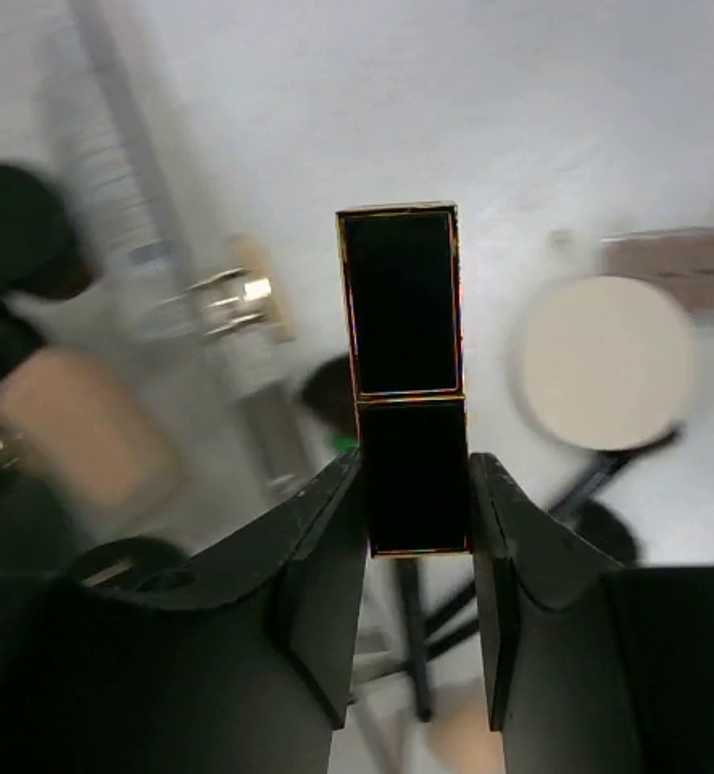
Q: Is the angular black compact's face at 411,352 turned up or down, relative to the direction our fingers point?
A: Up
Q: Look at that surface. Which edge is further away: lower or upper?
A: The lower edge
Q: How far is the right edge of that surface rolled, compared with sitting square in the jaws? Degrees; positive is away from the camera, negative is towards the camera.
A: -2
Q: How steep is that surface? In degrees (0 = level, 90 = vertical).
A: 19°
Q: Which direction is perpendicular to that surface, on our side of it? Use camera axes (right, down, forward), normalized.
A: x=-0.18, y=0.27, z=-0.95
